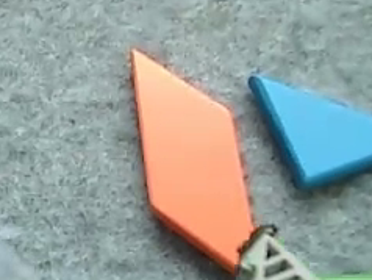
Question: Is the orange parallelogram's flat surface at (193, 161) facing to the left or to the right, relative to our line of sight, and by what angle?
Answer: 4° to the right

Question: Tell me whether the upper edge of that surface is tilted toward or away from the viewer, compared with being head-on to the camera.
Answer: away from the viewer

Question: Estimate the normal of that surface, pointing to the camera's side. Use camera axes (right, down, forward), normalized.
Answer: (0.05, -0.36, -0.93)

